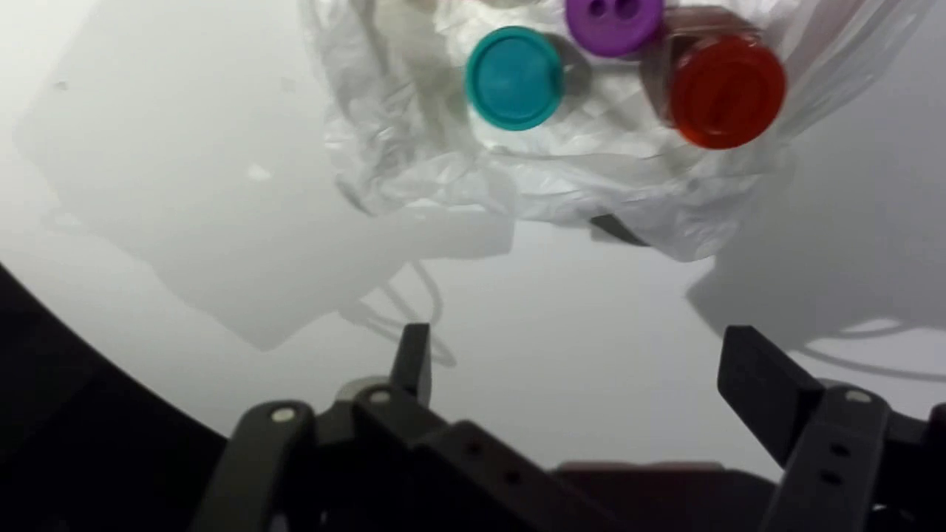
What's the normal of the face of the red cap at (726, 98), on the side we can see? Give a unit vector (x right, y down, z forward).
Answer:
x=-0.16, y=0.51, z=-0.84
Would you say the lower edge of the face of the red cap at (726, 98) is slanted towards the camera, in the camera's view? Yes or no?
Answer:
No.
